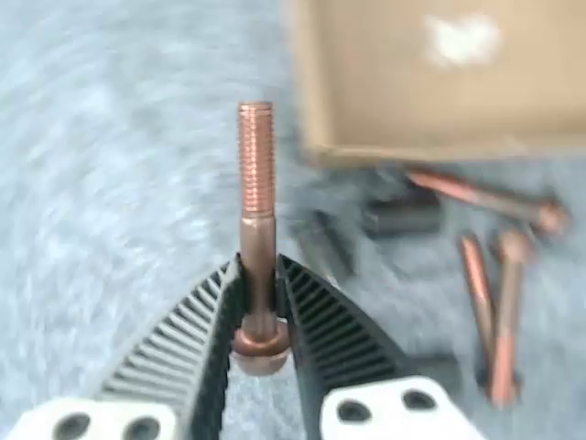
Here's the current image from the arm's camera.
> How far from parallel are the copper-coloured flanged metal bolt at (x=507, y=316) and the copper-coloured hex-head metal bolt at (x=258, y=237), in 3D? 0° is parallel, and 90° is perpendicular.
13 deg
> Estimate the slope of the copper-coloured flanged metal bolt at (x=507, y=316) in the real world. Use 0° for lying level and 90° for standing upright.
0 deg
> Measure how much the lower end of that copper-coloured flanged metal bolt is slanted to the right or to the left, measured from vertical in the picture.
5 deg left
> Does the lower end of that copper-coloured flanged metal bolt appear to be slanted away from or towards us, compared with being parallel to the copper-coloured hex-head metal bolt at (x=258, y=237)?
Towards
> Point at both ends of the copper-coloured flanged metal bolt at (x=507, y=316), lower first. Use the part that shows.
(x=499, y=407) and (x=515, y=230)
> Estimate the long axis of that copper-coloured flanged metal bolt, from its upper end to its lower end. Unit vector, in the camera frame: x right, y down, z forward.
[-0.08, 1.00, 0.00]
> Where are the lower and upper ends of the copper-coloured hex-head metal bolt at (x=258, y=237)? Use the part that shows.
(x=263, y=375) and (x=254, y=102)
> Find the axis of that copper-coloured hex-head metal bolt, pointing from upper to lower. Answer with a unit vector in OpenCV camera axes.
[0.02, 0.98, 0.20]
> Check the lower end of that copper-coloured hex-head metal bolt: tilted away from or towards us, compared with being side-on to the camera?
Away
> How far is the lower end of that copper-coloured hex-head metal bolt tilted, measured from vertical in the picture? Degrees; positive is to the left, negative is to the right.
-2
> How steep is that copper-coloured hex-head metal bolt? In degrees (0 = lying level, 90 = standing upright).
11 deg
